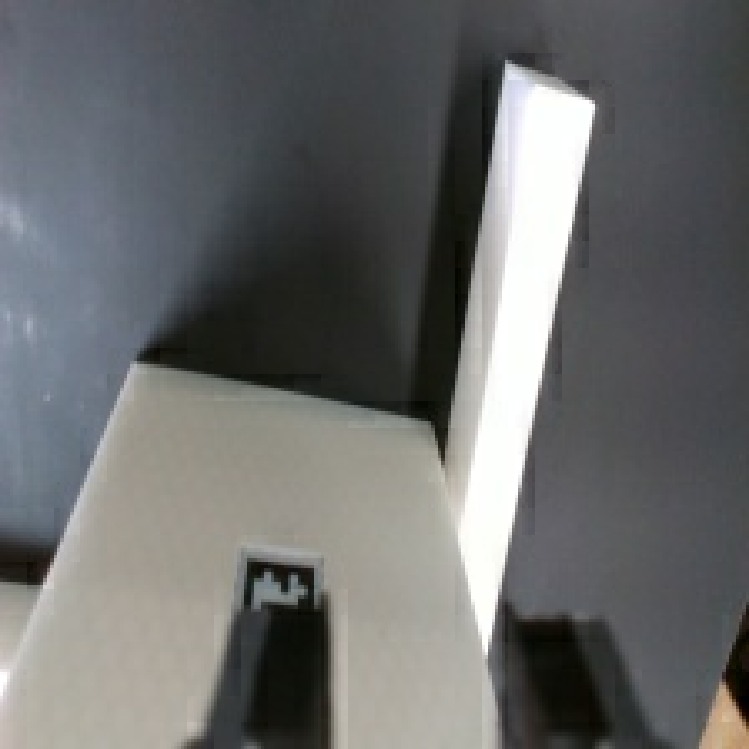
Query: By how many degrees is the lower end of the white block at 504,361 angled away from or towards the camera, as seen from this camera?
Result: Away by 21°.
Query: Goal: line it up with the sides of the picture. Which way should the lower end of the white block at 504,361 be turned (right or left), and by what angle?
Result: Turn it right by 8°.
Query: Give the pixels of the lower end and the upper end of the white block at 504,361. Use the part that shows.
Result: 465,635 and 546,75
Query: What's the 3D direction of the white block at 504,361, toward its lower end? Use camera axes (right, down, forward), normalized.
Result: [-0.14, 0.91, 0.39]
